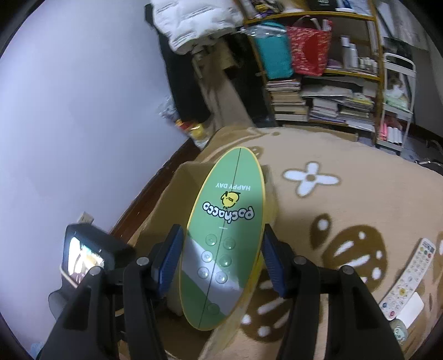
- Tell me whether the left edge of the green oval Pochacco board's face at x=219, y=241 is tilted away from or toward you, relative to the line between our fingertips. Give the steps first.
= Normal (right, down, forward): [-0.20, -0.42, -0.89]
Line between the fingertips: [1.00, 0.00, 0.00]
Result: away
